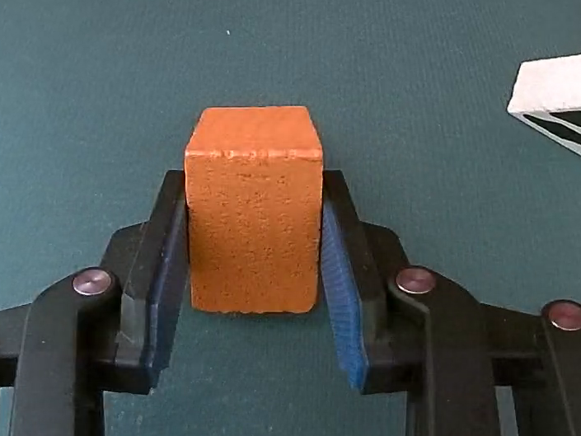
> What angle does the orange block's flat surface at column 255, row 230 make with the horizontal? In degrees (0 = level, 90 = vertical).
49°
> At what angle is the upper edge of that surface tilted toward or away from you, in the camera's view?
toward by 28°
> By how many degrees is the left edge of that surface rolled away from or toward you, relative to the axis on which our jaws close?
away by 1°
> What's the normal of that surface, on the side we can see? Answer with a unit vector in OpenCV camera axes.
(0.05, 0.45, -0.89)
